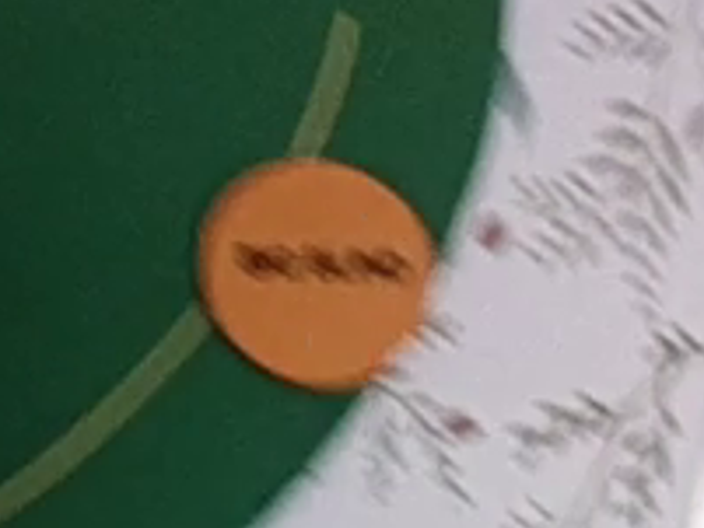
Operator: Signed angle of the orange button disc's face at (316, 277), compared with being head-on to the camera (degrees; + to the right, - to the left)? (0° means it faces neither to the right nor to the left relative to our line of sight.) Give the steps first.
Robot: Normal (right, down, forward): [0.19, -0.33, -0.93]
Result: 10
